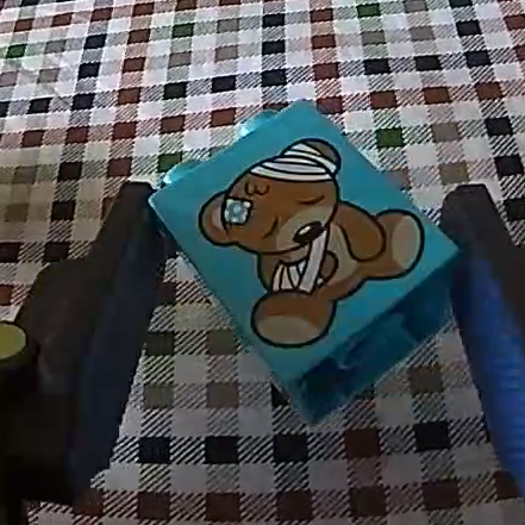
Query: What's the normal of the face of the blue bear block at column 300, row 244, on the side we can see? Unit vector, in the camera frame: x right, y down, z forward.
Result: [-0.17, -0.44, -0.88]
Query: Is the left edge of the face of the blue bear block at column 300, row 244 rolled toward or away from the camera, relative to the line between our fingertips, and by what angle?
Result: 7° away
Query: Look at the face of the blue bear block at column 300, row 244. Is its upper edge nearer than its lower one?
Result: no
